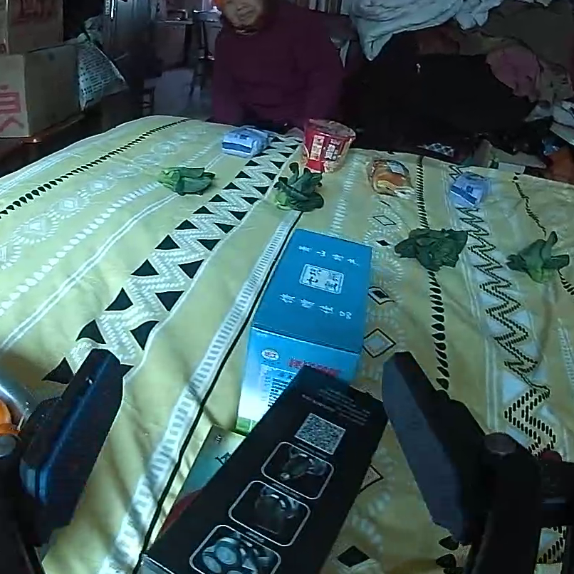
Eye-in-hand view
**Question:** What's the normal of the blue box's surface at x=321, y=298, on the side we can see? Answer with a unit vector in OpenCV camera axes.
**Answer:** x=0.18, y=-0.82, z=-0.55

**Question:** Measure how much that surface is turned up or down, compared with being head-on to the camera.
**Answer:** Up by 55 degrees.

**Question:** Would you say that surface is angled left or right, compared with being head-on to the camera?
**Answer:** Right.

